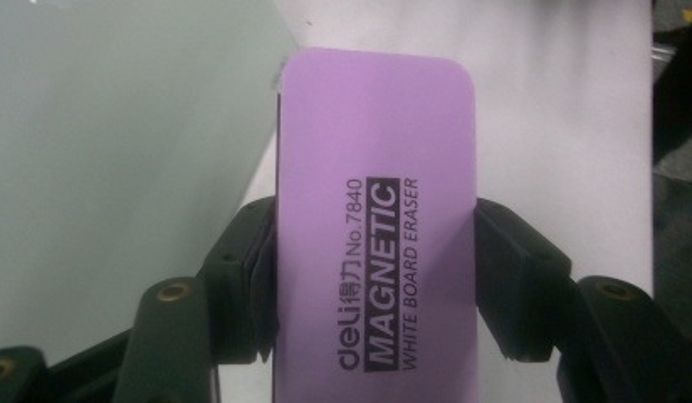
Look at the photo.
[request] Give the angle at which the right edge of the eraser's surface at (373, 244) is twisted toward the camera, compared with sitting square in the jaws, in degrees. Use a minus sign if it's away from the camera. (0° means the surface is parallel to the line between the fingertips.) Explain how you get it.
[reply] Normal (right, down, forward): (0.16, -0.10, -0.98)
Line between the fingertips: (1.00, 0.00, 0.03)
Result: -8
